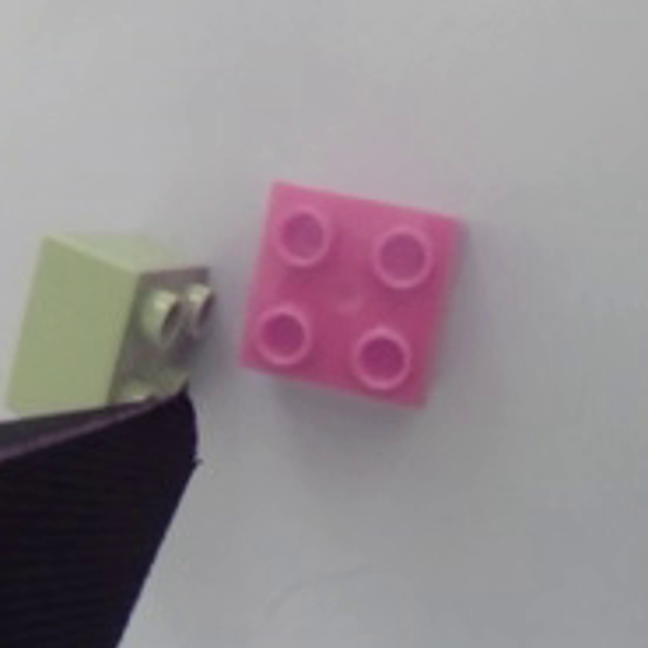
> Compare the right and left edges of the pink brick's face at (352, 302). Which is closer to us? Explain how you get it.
Normal (right, down, forward): (-0.20, 0.11, -0.97)
Result: the right edge
